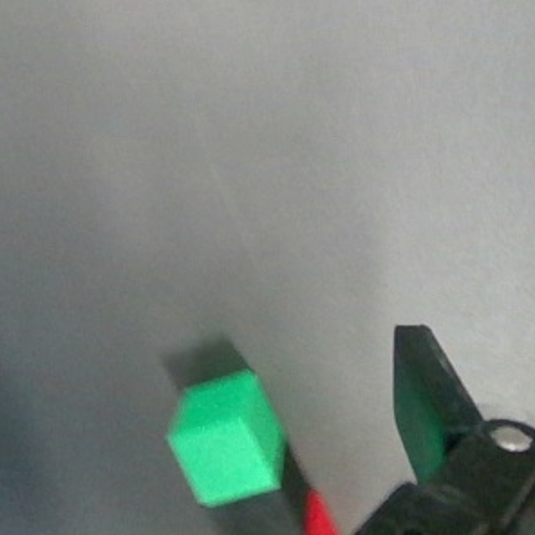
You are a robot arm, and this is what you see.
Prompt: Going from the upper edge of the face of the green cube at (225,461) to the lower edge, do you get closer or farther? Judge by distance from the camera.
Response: farther

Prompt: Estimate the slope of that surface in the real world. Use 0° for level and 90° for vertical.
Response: 6°

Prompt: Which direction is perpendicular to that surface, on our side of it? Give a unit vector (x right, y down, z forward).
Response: [-0.05, 0.34, -0.94]

